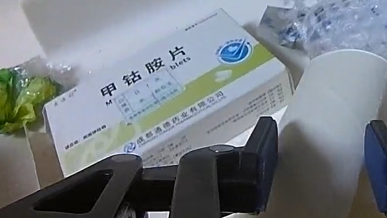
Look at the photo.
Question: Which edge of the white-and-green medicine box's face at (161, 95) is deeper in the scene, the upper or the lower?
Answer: upper

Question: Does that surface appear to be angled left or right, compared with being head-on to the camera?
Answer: left

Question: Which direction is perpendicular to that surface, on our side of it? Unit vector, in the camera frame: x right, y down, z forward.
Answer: x=-0.30, y=-0.65, z=-0.70

